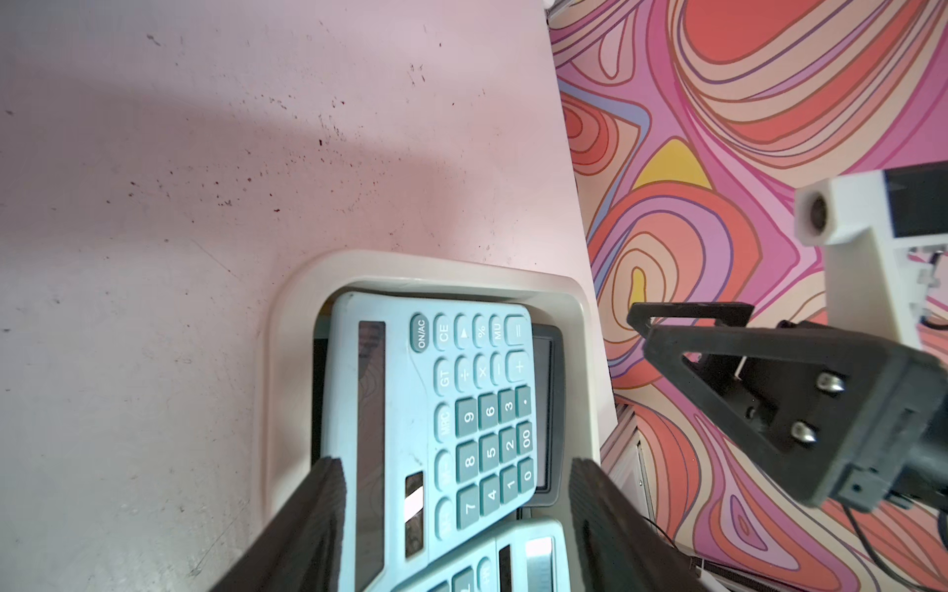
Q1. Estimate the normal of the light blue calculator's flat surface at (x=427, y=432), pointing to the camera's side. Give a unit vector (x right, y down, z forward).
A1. x=0.70, y=-0.07, z=-0.71

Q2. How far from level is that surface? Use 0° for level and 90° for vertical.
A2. 1°

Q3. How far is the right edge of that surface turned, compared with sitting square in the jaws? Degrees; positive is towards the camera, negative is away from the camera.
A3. -45

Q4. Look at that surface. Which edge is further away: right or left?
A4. the right edge

